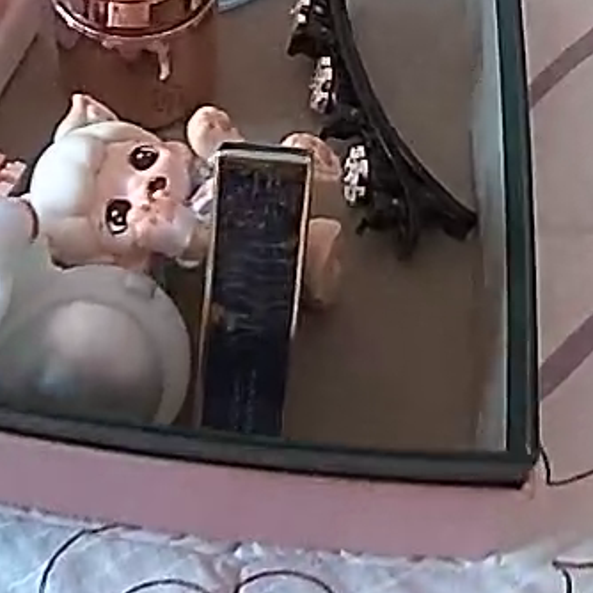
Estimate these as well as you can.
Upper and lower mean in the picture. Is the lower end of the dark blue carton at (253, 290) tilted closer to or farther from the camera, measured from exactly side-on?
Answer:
farther
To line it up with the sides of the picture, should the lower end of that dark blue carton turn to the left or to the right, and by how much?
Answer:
turn it right by 6 degrees
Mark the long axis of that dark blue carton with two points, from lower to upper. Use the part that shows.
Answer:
(237, 436) and (267, 143)
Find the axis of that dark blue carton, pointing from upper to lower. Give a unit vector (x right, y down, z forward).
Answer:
[-0.10, 0.96, 0.26]
